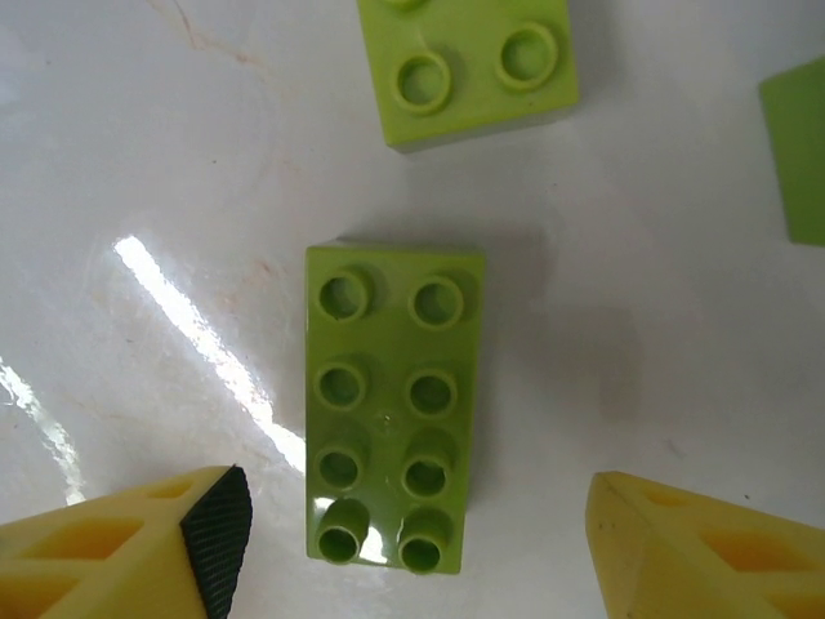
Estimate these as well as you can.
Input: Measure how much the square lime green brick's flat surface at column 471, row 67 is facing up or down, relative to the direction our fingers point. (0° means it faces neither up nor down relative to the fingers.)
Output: 13 degrees up
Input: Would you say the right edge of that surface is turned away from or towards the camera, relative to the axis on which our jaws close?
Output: towards the camera
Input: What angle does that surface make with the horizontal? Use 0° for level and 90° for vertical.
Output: 3 degrees
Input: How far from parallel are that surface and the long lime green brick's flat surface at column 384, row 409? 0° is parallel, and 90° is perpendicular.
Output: 3 degrees
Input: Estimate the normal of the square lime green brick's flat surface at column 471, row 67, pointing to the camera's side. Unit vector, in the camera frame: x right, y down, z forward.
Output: (-0.15, 0.24, -0.96)
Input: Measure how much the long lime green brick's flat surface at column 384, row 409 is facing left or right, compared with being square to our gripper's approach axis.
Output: 6 degrees left
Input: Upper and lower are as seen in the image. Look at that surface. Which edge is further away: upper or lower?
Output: the lower edge
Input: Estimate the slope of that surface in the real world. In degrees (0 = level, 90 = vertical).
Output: 0 degrees
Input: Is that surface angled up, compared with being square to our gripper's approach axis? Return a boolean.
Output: true
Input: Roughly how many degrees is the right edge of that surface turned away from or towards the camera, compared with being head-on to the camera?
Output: 10 degrees towards the camera
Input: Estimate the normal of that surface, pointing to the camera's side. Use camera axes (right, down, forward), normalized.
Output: (-0.11, 0.22, -0.97)
